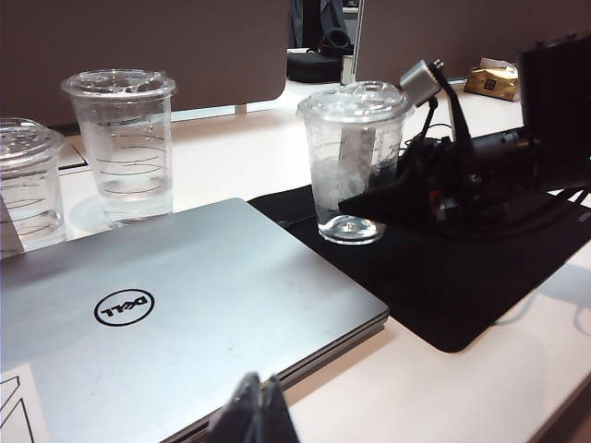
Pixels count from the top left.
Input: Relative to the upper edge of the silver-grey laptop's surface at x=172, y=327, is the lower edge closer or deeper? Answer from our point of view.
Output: Closer
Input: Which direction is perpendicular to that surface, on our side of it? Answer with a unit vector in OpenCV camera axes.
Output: (0.05, -0.87, -0.49)
